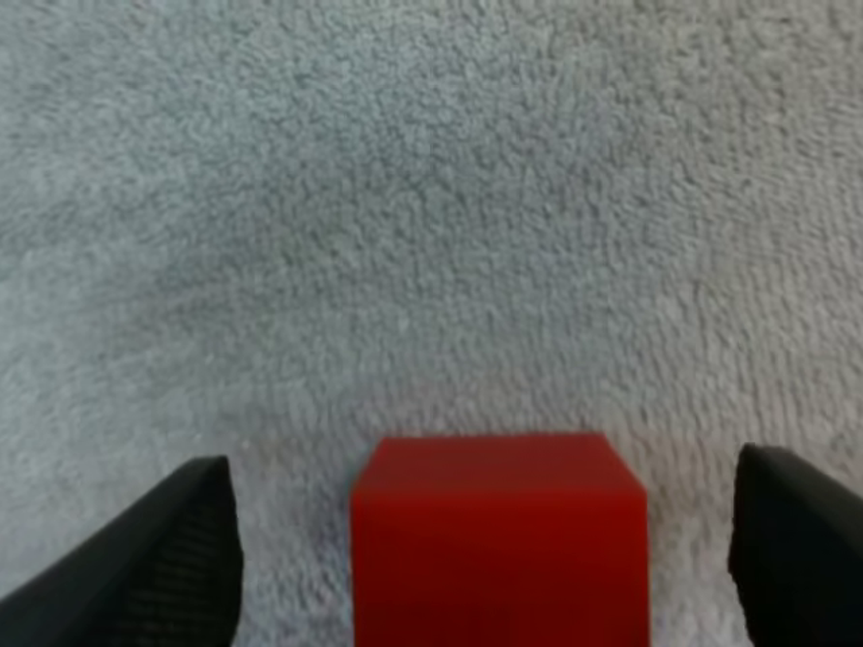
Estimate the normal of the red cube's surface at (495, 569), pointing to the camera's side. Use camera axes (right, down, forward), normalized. [0.00, 0.04, -1.00]
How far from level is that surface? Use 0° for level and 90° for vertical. 2 deg.
